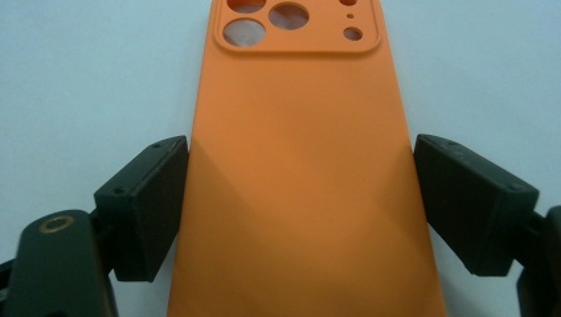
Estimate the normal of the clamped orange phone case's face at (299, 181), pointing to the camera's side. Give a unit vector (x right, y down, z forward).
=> (-0.01, -0.38, -0.92)
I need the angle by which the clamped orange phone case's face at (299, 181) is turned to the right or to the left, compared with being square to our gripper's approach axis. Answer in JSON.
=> {"direction": "left", "degrees": 2}
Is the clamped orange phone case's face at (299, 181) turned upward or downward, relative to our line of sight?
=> up
